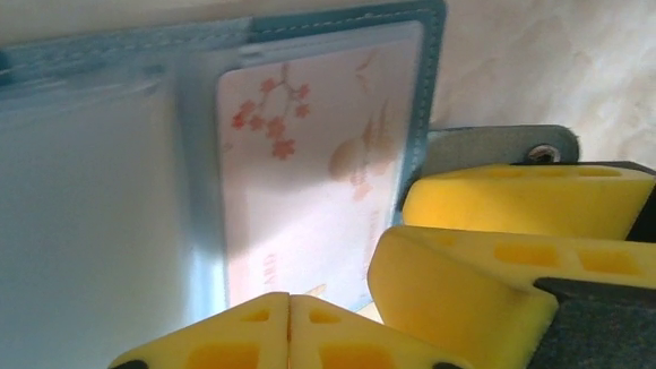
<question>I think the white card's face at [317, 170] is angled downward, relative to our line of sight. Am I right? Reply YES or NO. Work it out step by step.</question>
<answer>Normal (right, down, forward): x=0.61, y=0.41, z=-0.68
Result: YES</answer>
